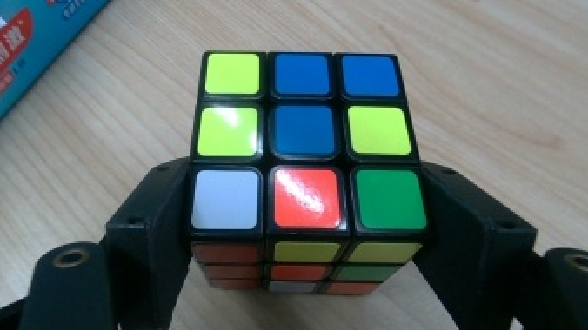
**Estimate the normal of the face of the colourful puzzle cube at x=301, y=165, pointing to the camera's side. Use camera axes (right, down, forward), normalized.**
(0.07, -0.43, -0.90)

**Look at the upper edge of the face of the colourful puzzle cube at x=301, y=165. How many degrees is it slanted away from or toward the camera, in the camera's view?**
Away by 25 deg

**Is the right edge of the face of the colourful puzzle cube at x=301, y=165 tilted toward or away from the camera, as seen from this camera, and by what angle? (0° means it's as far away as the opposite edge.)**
Away by 6 deg

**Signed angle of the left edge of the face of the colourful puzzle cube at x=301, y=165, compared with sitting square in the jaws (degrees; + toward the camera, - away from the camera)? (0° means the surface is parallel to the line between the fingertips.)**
-1

